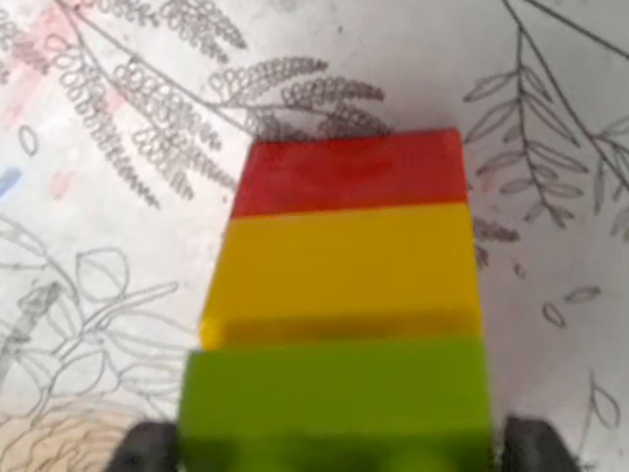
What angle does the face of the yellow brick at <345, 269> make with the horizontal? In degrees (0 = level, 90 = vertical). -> 87°.
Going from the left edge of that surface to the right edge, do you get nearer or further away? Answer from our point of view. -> Nearer.
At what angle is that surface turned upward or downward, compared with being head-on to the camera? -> 52° up.
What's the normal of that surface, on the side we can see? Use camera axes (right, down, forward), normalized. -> x=-0.11, y=-0.81, z=-0.58
